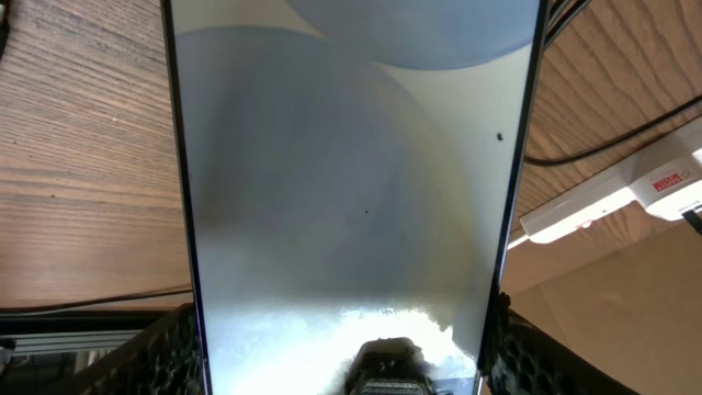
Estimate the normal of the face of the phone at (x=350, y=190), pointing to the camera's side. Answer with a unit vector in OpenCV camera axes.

x=0.00, y=0.42, z=-0.91

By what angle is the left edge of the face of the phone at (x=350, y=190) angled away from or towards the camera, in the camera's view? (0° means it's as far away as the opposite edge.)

0°.

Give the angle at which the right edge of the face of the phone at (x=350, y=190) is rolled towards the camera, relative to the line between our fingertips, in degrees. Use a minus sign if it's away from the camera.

0

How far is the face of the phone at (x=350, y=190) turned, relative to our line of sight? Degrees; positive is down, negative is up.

23

